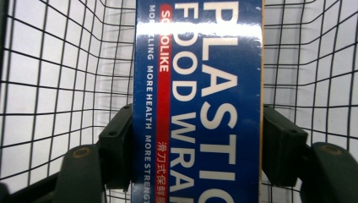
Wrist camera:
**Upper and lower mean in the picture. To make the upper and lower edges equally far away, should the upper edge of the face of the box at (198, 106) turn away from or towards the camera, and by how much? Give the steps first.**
Normal (right, down, forward): (-0.09, 0.03, -1.00)
Result: turn it 3 degrees away from the camera

